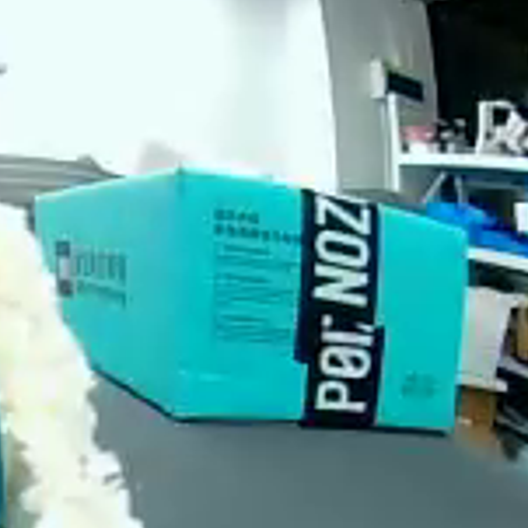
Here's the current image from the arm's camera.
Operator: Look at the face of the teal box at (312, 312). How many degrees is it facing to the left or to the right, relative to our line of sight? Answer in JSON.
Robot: {"direction": "right", "degrees": 33}
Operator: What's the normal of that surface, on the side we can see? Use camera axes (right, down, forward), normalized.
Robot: (0.50, 0.07, -0.86)
